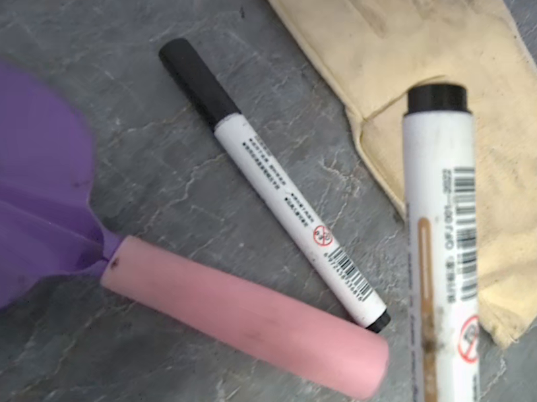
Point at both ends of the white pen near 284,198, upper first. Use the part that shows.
167,42 and 381,329
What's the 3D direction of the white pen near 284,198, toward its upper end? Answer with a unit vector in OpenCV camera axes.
x=-0.60, y=-0.79, z=0.15
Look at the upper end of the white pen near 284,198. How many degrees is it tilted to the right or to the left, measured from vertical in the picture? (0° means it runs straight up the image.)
left by 37°
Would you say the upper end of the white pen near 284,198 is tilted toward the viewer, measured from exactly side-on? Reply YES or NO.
NO
